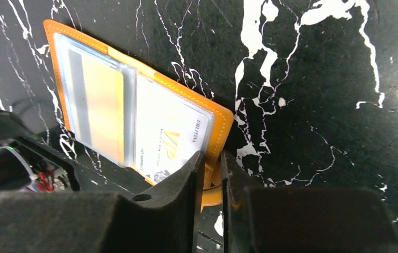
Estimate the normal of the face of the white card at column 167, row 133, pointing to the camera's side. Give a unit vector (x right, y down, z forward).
x=-0.56, y=0.38, z=-0.74
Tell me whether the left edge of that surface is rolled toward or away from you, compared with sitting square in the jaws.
Away
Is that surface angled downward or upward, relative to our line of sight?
Down
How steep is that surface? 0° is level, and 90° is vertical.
3°
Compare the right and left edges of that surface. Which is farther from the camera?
Left
